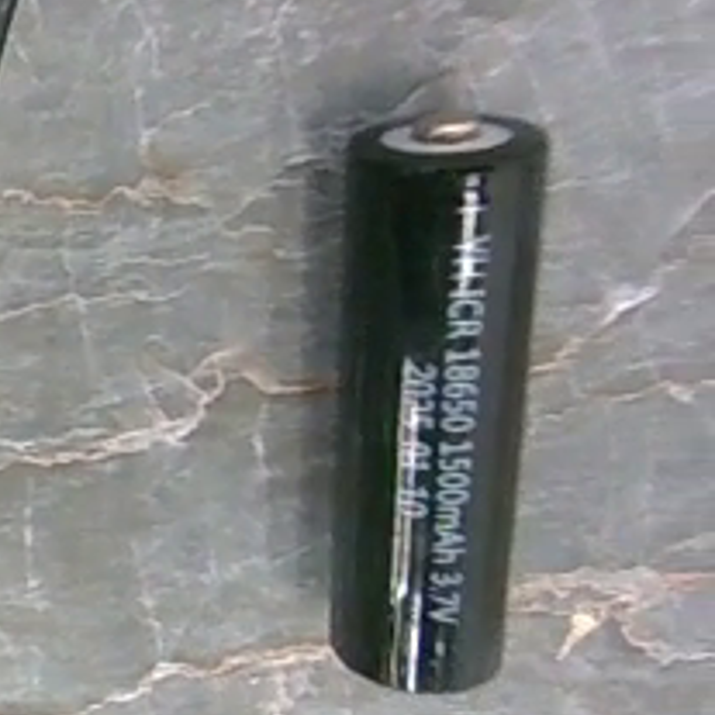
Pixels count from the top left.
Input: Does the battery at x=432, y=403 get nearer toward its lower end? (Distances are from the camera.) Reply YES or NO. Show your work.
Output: Ends: lower x=409, y=693; upper x=455, y=111
Axis, upper to lower (right, down, forward): x=-0.05, y=0.92, z=0.38
Result: NO
